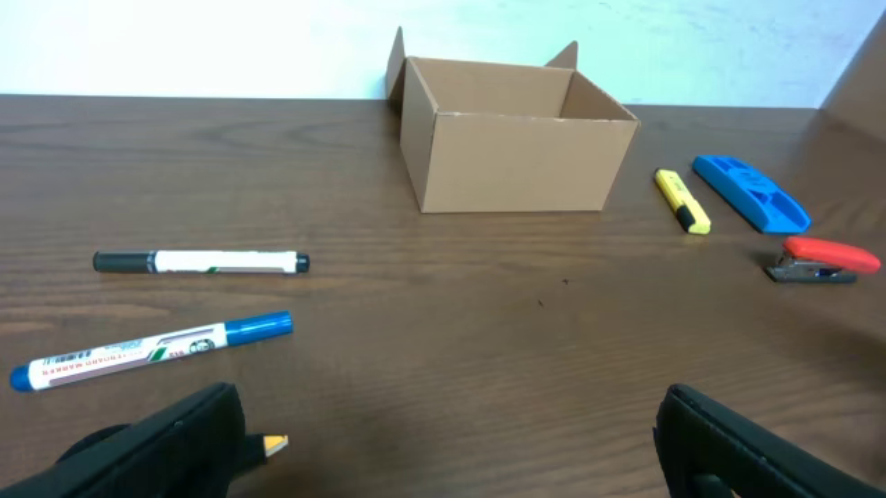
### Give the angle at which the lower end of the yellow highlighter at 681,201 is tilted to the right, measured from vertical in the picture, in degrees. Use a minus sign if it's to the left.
34

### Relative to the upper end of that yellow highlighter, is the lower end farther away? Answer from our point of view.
no

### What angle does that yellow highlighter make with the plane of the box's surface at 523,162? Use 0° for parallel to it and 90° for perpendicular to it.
75 degrees

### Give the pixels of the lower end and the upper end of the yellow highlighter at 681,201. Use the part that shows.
704,235 and 659,168

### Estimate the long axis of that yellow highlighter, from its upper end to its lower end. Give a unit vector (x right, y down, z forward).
(-0.04, 0.63, -0.77)

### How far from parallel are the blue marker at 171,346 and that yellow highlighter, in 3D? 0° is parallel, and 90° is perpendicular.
64 degrees

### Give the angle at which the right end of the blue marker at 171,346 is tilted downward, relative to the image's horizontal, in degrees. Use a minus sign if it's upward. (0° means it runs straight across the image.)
-12

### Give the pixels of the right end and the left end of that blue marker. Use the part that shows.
291,320 and 10,380

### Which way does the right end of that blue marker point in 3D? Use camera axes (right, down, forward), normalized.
(0.91, -0.16, 0.39)

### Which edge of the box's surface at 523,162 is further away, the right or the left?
the right edge

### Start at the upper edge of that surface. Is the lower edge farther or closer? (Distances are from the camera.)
farther

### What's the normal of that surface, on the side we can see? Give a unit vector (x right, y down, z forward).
(0.21, 0.68, -0.70)

